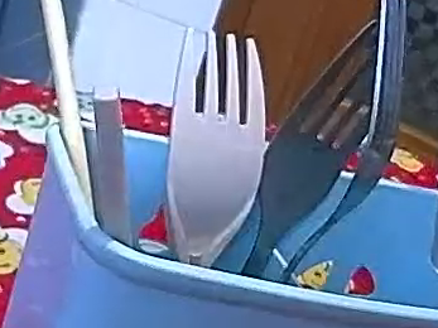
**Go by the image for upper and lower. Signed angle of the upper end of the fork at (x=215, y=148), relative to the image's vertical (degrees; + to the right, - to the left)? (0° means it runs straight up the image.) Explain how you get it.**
Ends: upper (x=225, y=32); lower (x=202, y=265)
Result: 6

